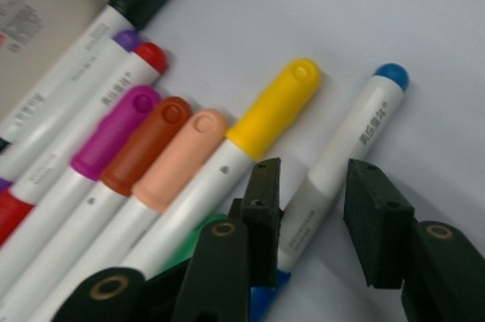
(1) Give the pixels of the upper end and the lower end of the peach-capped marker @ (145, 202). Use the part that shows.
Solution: (222, 114) and (40, 321)
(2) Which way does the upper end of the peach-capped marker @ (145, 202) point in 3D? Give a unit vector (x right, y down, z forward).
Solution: (0.65, -0.76, -0.04)
